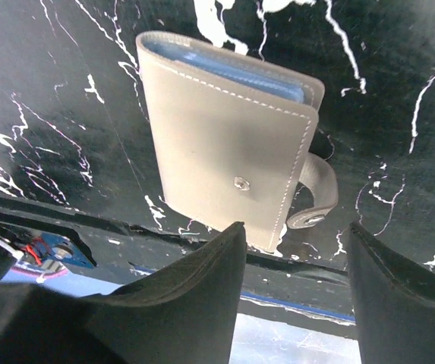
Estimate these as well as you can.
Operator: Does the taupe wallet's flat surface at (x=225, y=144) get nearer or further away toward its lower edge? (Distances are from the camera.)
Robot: further away
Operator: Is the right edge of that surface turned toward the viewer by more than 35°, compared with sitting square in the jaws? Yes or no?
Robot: no
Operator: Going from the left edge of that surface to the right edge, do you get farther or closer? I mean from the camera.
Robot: closer
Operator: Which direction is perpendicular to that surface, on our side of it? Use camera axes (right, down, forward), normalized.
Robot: (-0.46, 0.67, -0.59)
